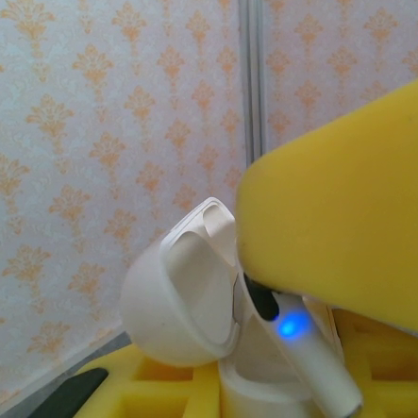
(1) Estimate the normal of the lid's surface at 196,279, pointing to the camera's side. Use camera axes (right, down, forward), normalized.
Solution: x=0.73, y=-0.60, z=-0.32
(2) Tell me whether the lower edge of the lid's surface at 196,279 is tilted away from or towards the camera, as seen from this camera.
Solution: Towards.
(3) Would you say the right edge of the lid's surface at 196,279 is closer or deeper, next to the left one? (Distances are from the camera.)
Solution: Deeper.
